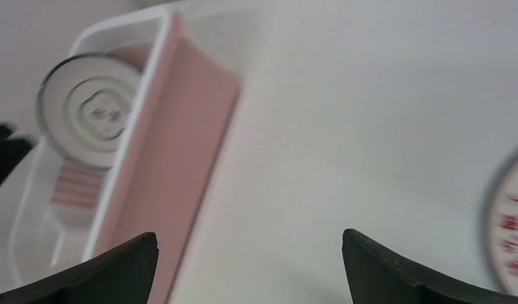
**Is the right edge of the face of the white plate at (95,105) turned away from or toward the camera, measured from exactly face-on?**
Away from the camera.

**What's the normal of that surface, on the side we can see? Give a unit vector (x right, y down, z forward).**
(0.57, 0.15, -0.81)

